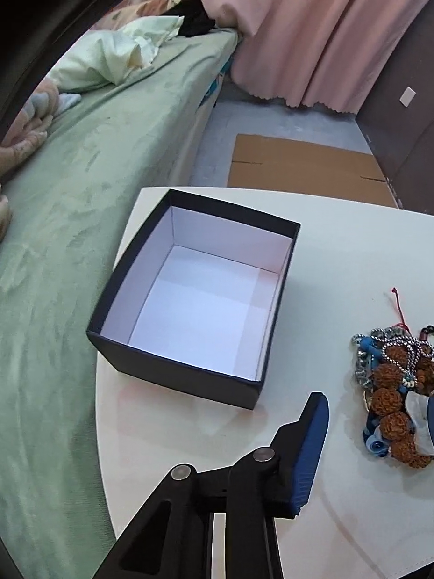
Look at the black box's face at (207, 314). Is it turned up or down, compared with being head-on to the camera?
up
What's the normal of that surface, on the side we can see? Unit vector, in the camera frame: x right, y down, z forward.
x=-0.01, y=-0.54, z=-0.84
